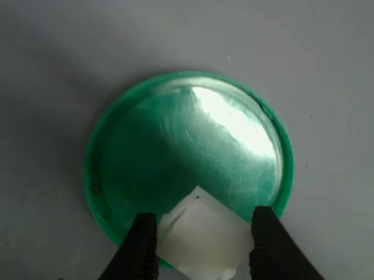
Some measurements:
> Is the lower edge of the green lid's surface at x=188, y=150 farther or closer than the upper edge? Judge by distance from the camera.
farther
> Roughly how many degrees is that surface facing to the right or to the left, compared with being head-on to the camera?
5° to the right
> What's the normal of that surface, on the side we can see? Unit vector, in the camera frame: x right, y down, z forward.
[0.07, 0.24, -0.97]
